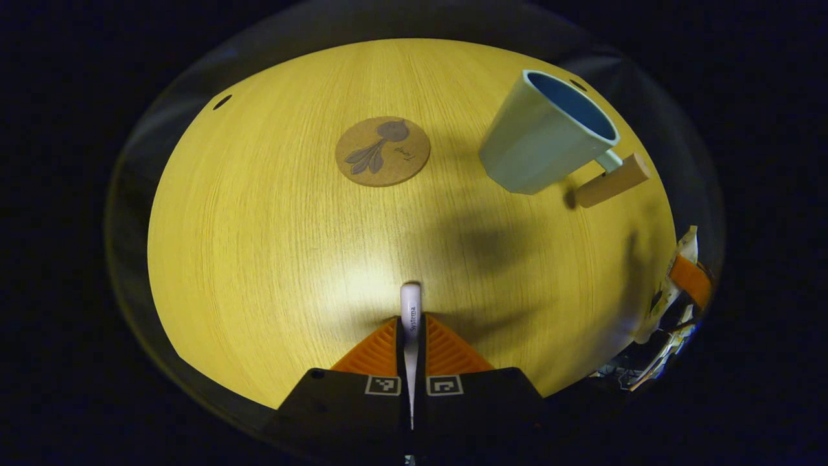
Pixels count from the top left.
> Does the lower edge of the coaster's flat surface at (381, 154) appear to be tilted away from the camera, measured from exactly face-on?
No.
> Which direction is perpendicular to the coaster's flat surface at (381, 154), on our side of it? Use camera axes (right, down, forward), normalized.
(0.05, -0.18, -0.98)
